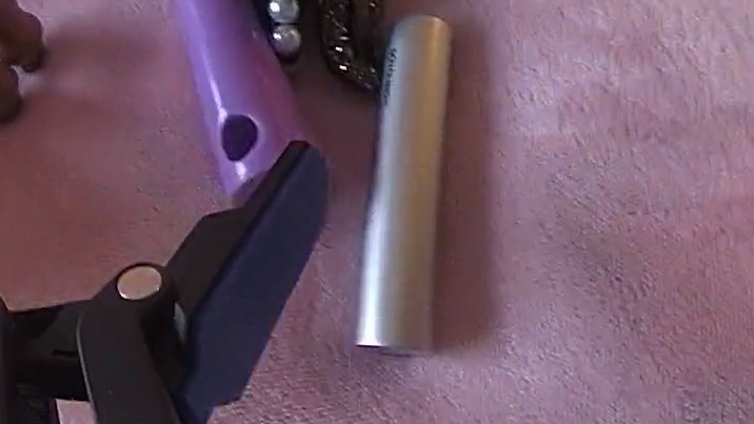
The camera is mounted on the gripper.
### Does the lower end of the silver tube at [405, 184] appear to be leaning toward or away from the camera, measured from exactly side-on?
Toward

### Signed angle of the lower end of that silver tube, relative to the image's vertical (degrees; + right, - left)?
-5

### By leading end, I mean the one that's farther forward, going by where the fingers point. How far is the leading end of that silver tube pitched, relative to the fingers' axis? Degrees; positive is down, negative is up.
-37

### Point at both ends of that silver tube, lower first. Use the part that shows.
[392, 352] and [423, 15]

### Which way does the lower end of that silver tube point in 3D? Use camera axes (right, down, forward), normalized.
(-0.11, 0.96, -0.27)

